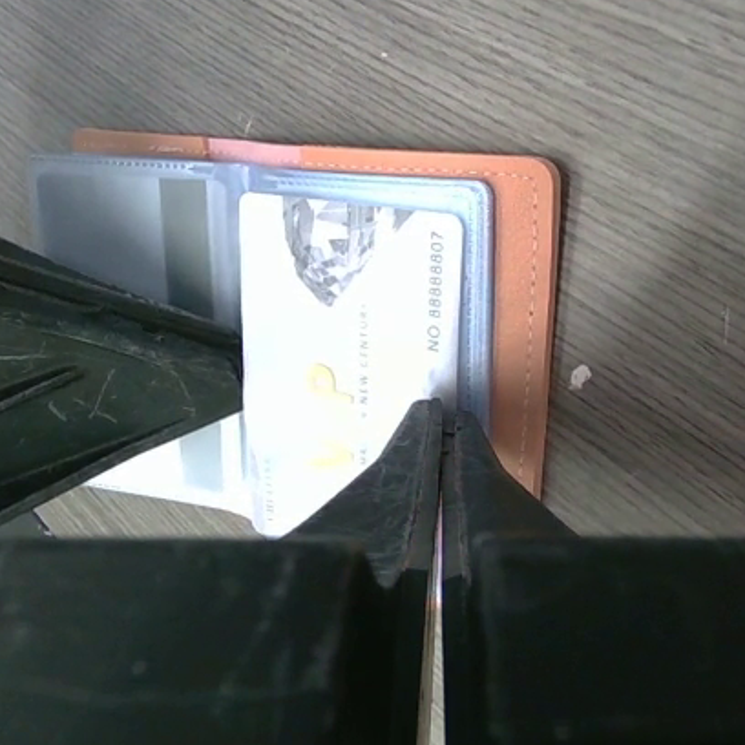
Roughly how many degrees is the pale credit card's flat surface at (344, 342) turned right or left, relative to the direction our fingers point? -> 26 deg left
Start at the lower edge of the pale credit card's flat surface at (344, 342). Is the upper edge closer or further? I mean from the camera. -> closer
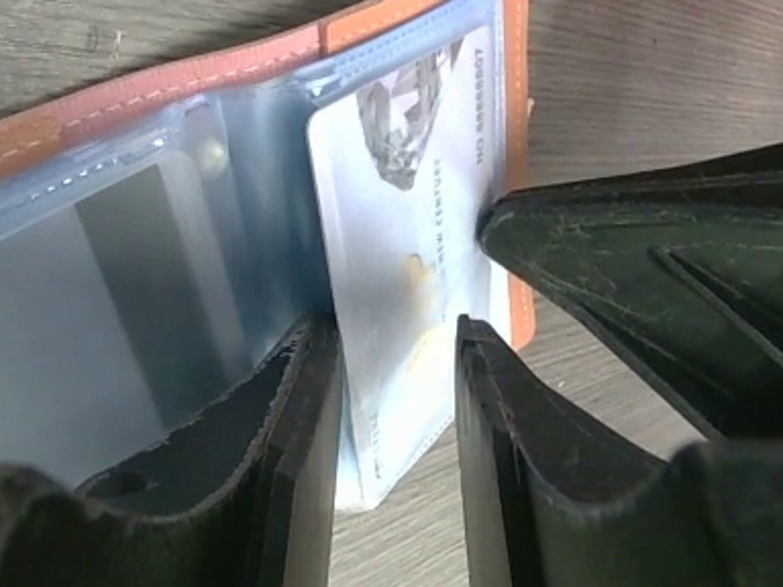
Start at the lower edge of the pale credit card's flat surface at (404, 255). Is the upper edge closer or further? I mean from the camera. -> closer
